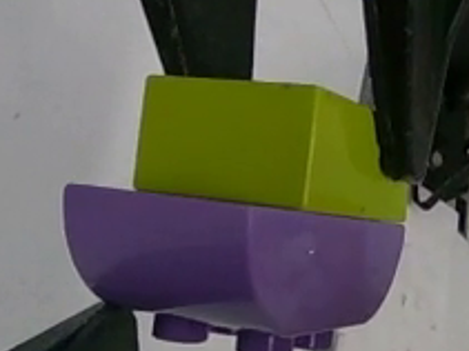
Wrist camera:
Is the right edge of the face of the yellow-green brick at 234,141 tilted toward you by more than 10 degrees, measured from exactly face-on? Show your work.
Normal (right, down, forward): (-0.48, -0.10, -0.87)
Result: Yes
